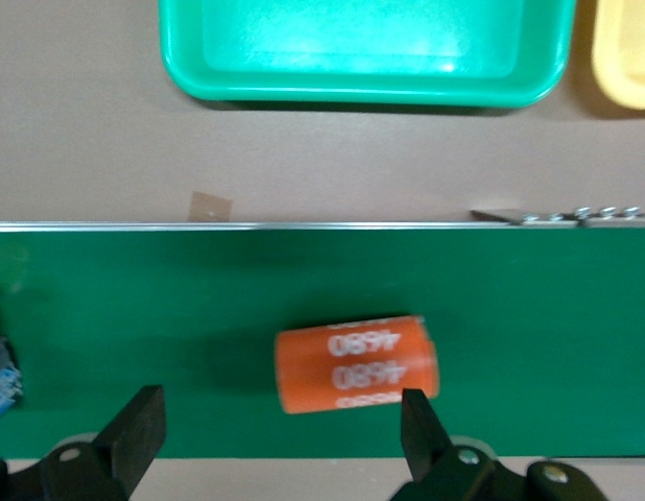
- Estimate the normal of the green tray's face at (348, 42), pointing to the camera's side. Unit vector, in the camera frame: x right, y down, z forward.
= (0.02, 0.18, -0.98)
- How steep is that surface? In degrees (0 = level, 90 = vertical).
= 1°
